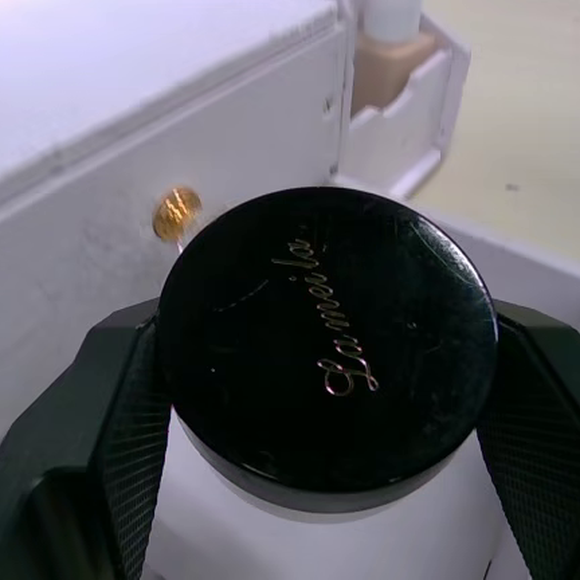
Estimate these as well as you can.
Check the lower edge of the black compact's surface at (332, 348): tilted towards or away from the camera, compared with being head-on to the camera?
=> Towards
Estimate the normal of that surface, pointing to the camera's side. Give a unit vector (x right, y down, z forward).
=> (0.00, -0.42, -0.91)
